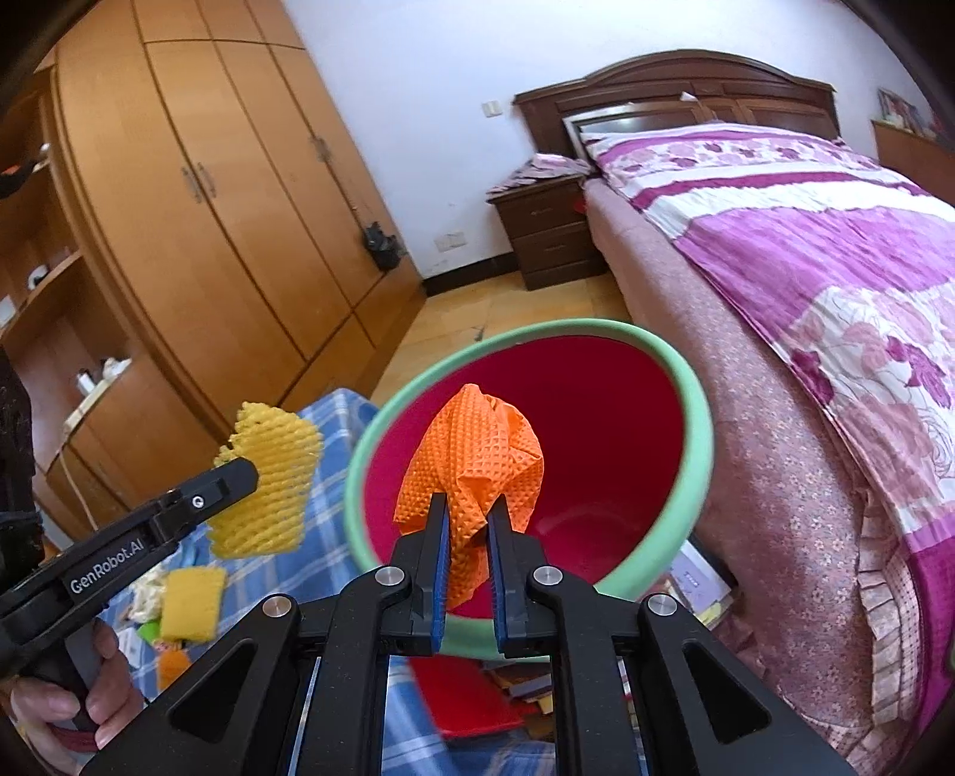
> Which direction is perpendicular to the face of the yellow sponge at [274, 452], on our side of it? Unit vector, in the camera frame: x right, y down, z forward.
(0.85, -0.08, -0.52)
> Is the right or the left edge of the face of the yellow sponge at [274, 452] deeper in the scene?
The right edge
